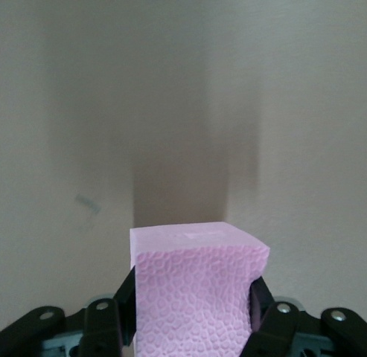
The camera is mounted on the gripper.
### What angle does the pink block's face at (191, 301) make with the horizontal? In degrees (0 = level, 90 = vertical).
14°

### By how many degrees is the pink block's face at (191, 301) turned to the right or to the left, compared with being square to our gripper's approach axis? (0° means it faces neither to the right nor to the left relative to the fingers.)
13° right

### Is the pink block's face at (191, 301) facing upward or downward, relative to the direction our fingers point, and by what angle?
2° up

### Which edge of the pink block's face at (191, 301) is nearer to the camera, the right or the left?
left

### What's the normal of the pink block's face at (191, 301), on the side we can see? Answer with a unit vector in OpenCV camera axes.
(0.12, 0.04, -0.99)

